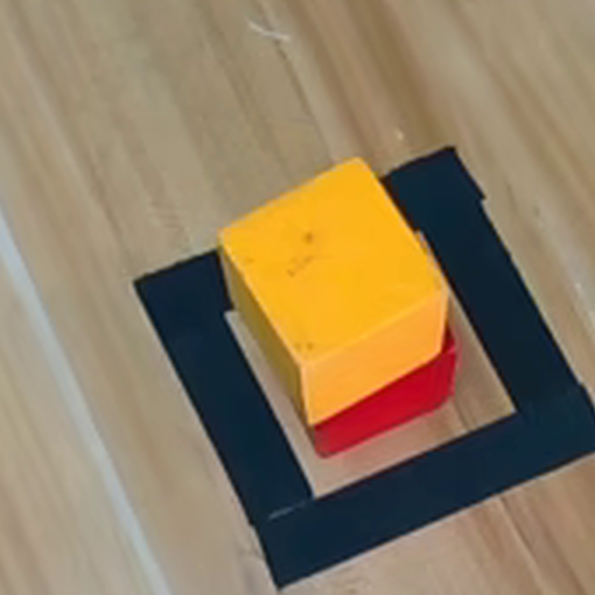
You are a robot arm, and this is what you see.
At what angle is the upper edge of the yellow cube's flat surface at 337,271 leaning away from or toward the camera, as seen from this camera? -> 26 degrees away.
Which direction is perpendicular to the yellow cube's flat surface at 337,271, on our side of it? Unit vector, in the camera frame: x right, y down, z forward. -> [-0.05, -0.43, -0.90]
